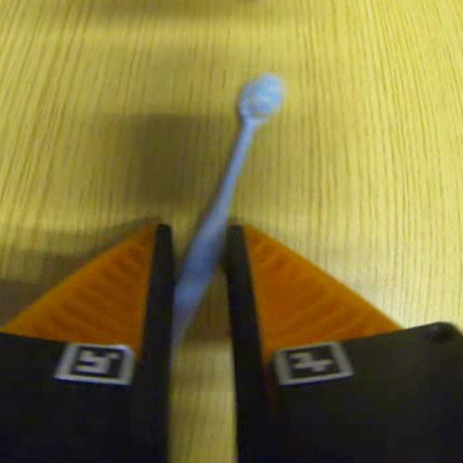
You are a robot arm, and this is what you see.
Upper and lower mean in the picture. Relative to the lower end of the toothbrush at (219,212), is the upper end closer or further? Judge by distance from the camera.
Further
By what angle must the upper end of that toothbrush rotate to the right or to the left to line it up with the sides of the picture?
Turn it 20 degrees left
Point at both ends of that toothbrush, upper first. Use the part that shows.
(265,72) and (165,348)
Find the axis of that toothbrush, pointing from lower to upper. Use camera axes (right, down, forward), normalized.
[0.27, -0.95, 0.17]
